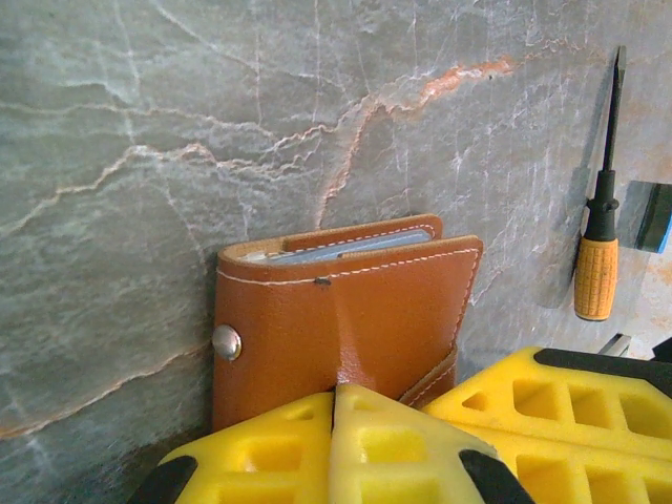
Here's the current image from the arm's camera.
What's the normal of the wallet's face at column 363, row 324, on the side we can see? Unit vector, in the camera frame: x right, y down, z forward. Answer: x=0.61, y=0.30, z=-0.73
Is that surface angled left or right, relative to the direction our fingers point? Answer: Right.
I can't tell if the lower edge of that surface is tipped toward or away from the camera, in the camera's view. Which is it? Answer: Away from the camera.
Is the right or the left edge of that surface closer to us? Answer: The left edge.
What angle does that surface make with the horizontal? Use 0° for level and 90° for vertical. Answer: 8 degrees.
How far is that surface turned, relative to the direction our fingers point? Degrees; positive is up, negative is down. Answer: 2
